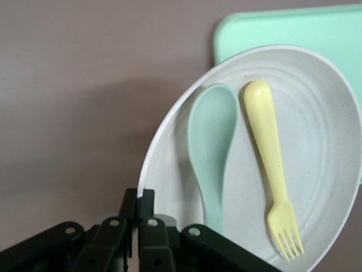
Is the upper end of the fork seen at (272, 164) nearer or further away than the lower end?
nearer
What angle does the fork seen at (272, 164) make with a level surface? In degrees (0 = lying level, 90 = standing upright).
3 degrees
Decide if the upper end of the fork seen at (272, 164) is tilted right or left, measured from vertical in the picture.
left
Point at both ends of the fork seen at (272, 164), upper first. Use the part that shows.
(254, 81) and (293, 261)
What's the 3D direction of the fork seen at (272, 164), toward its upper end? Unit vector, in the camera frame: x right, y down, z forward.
[-0.28, -0.89, -0.36]
